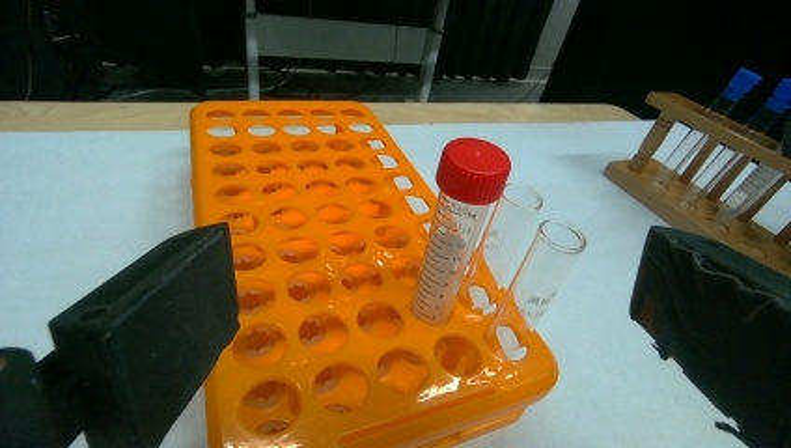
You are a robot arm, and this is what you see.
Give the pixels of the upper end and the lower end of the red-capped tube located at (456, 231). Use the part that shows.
(485, 140) and (427, 321)

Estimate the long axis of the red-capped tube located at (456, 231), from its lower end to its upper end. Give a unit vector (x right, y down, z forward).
x=0.13, y=-0.74, z=-0.66

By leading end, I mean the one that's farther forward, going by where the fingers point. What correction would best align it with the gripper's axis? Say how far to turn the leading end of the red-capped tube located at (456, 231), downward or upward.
turn it 65 degrees up

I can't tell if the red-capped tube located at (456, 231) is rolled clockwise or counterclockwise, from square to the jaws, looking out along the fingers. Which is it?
CW

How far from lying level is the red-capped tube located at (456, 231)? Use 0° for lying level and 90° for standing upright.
86 degrees

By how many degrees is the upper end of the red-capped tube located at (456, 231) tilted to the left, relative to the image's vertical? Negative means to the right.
-18

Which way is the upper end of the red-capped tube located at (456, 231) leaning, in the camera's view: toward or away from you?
toward

